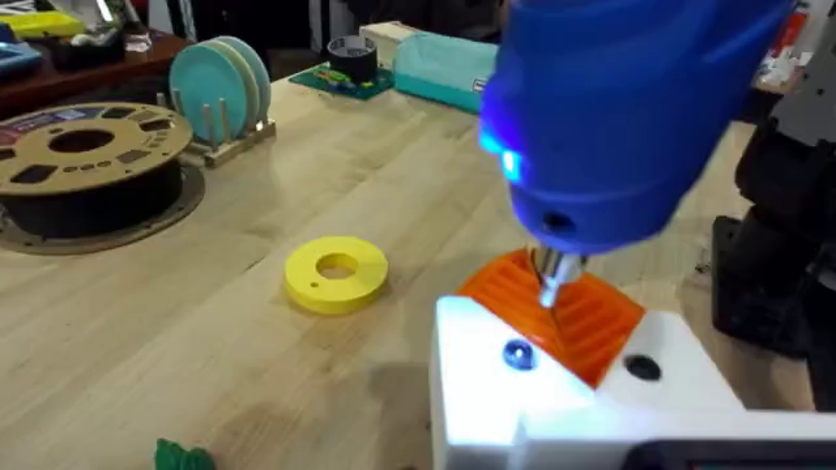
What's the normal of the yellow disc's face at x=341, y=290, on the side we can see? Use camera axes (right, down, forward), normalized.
x=0.08, y=-0.81, z=-0.59

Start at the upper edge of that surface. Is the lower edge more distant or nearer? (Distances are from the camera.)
nearer

